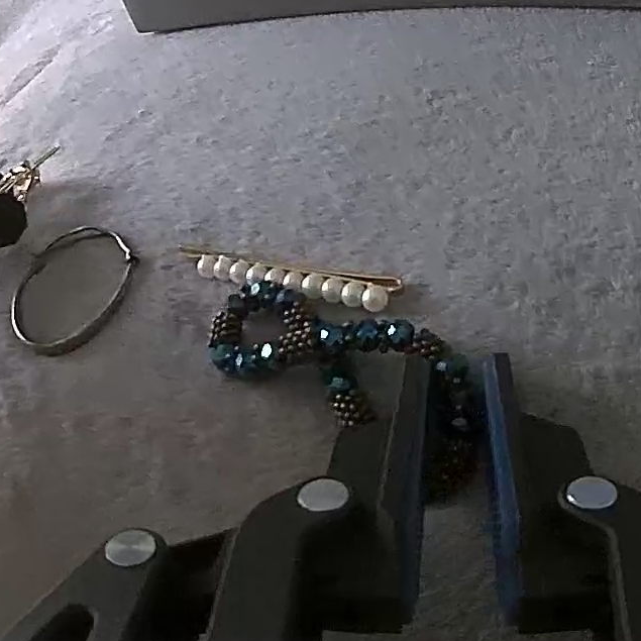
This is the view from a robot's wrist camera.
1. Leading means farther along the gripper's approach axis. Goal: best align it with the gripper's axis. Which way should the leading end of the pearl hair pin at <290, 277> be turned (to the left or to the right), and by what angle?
Turn it 69 degrees right
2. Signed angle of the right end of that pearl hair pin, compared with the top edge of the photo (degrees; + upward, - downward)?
-10
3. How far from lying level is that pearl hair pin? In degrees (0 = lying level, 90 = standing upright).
1 degree
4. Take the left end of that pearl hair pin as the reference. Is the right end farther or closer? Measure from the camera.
Closer
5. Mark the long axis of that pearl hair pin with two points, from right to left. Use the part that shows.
<403, 297> and <178, 256>
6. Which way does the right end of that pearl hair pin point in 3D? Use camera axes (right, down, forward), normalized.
[0.85, 0.17, -0.50]
